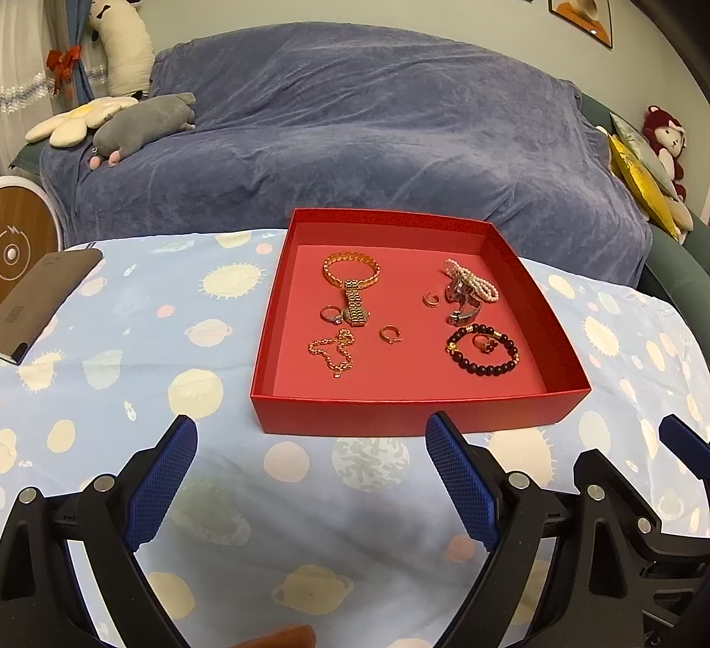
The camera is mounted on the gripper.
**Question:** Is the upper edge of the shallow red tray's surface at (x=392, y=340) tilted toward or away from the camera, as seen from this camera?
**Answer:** away

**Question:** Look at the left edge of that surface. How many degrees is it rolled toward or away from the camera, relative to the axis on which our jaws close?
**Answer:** away by 2°

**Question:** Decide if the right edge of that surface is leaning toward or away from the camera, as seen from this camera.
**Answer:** away

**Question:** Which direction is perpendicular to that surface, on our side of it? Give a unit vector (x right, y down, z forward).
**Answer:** x=0.07, y=-0.69, z=-0.72

